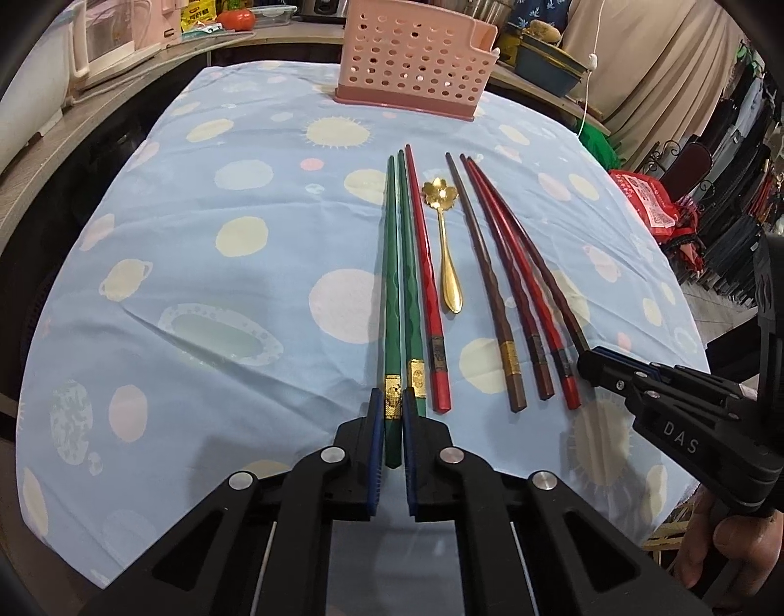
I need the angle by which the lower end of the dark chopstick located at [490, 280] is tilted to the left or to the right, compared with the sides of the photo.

to the right by 16 deg

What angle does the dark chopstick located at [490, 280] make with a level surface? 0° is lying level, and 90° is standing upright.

0 deg

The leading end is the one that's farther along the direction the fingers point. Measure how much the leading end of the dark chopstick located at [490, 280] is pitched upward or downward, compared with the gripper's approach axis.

upward by 46 deg

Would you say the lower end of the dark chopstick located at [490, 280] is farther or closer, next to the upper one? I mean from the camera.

closer

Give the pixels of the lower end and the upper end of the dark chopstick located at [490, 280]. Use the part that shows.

[519, 411] and [447, 153]

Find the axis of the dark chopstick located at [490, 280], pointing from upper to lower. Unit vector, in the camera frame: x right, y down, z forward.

x=0.06, y=0.86, z=-0.50

